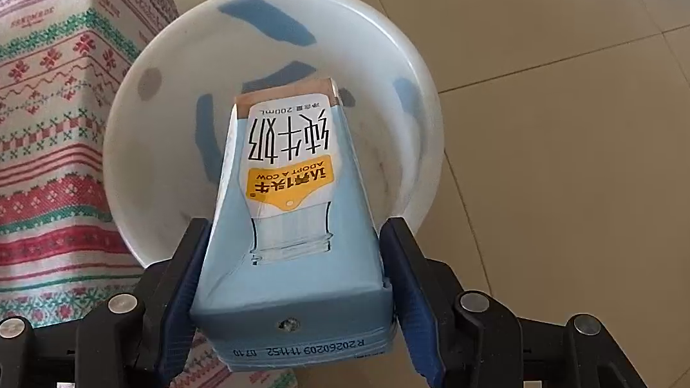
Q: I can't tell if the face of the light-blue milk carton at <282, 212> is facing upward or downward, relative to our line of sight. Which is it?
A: upward
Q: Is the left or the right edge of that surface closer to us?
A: the right edge
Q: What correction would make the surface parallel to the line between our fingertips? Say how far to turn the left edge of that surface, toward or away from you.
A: turn it toward me by 10°
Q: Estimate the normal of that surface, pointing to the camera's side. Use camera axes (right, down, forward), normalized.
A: (-0.10, -0.71, -0.70)
